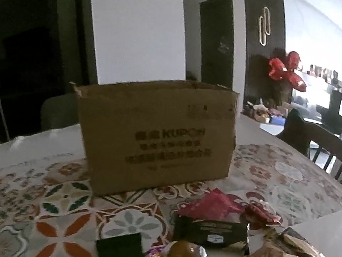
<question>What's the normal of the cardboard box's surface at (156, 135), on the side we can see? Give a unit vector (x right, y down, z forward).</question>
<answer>[0.34, 0.32, -0.89]</answer>
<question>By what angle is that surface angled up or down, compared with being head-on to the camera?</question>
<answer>down by 21°</answer>
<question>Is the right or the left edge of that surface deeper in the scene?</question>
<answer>right</answer>
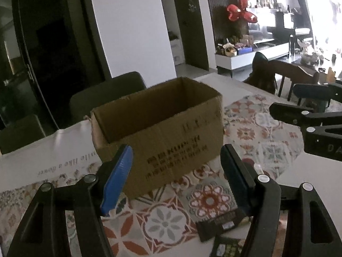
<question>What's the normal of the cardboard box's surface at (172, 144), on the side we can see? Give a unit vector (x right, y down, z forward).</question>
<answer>[0.43, 0.50, -0.75]</answer>
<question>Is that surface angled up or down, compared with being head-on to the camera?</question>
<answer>down</answer>
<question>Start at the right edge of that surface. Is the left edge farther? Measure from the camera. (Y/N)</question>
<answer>N</answer>
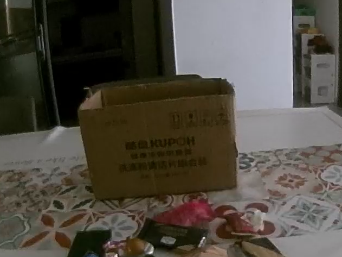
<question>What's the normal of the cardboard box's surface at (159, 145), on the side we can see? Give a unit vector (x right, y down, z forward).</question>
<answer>[-0.05, 0.33, -0.94]</answer>
